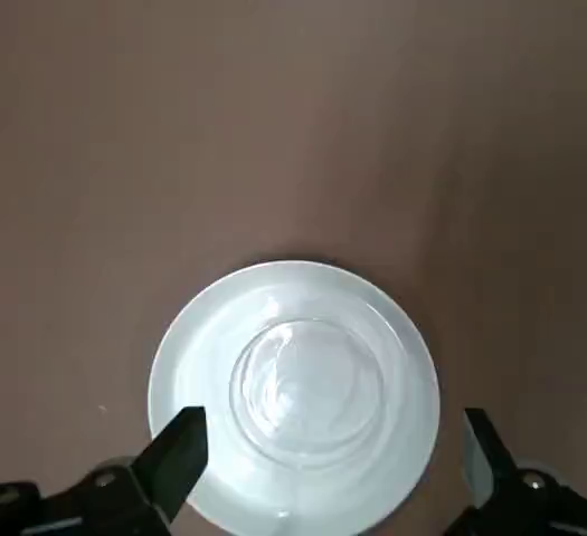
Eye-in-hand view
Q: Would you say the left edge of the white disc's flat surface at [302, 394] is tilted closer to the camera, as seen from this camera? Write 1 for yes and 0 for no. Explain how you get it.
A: Normal (right, down, forward): [-0.16, 0.02, -0.99]
Result: 0
